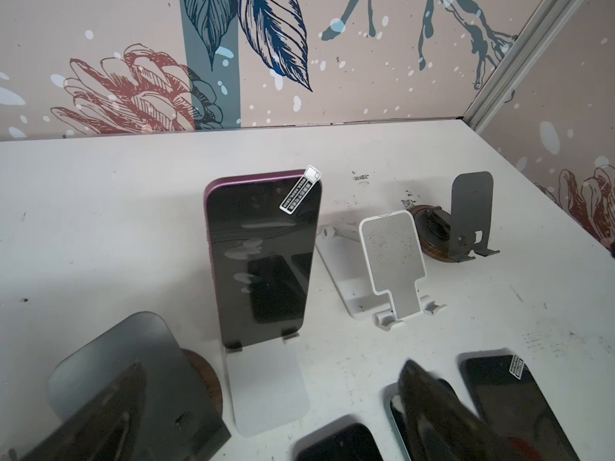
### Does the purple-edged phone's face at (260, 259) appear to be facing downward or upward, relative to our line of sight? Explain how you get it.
Normal (right, down, forward): [0.39, 0.57, -0.72]
Result: down

